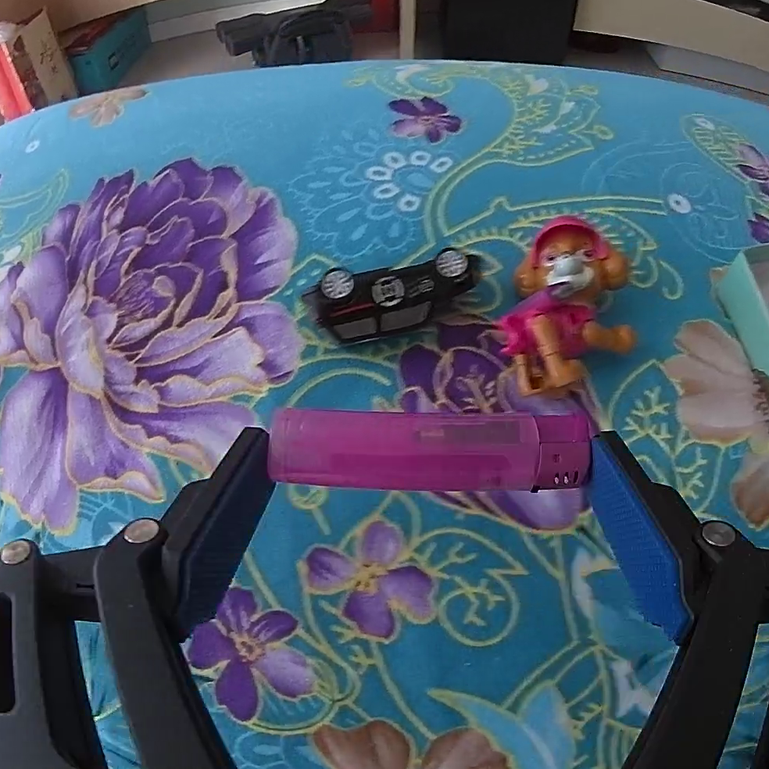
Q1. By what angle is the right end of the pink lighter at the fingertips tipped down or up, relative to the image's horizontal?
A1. 1° up.

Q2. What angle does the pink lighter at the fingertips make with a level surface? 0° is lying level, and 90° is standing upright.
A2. 4°.

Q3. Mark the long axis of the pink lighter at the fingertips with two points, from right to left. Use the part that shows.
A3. column 595, row 446 and column 267, row 450

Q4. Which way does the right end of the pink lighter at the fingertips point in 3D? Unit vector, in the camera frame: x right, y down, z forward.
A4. x=1.00, y=0.01, z=0.01

